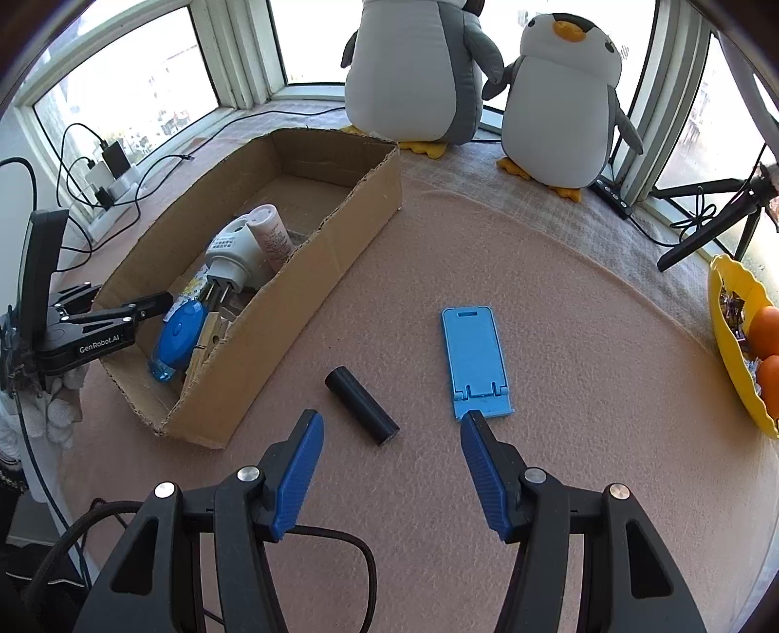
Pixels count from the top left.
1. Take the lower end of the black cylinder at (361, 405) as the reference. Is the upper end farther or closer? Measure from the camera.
farther
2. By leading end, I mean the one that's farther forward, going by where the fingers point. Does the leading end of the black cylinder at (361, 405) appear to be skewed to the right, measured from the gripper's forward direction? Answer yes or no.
no
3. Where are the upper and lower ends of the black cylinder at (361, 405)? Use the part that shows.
(331, 371) and (392, 438)
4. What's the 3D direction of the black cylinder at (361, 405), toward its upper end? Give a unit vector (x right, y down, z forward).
[-0.67, -0.63, 0.39]
